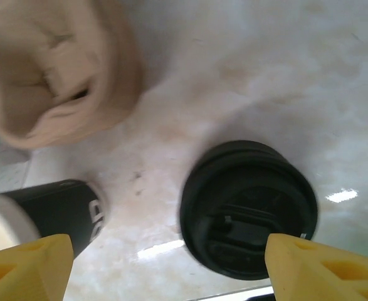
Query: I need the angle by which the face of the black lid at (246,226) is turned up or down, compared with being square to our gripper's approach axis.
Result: Up by 13°
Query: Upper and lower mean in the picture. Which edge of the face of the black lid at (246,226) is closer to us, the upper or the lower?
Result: The upper edge
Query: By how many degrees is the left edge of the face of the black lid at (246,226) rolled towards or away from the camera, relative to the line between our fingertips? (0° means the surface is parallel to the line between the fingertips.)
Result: Away from the camera by 4°
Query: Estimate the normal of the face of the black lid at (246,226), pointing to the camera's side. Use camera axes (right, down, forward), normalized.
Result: [-0.01, 0.21, -0.98]
